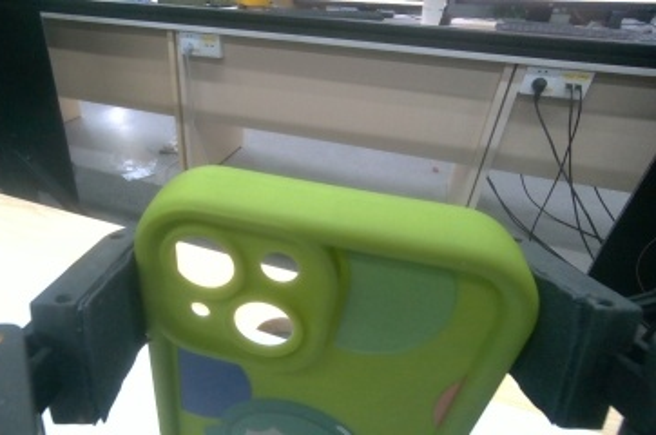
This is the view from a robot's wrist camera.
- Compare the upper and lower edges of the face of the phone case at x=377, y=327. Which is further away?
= lower
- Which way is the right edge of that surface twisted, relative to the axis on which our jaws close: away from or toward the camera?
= toward
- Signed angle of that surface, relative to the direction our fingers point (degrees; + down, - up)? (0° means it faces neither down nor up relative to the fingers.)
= 7
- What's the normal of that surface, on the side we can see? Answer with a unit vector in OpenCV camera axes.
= [-0.05, 0.41, -0.91]
